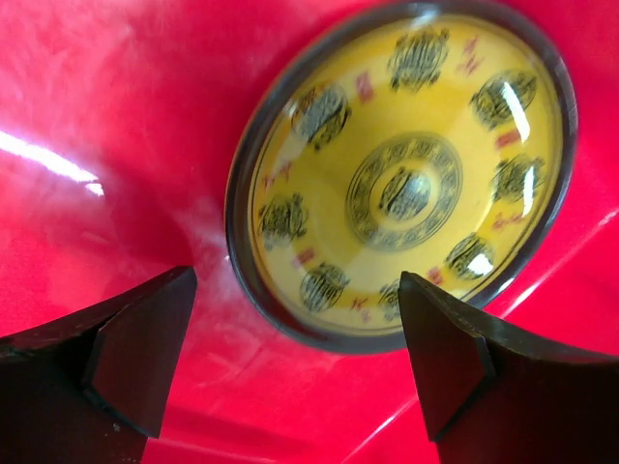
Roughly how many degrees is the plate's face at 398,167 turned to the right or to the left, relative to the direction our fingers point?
right by 17 deg
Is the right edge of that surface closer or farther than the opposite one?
farther
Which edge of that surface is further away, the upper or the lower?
lower
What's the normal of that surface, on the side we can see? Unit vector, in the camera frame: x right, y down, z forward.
[0.27, 0.46, -0.84]
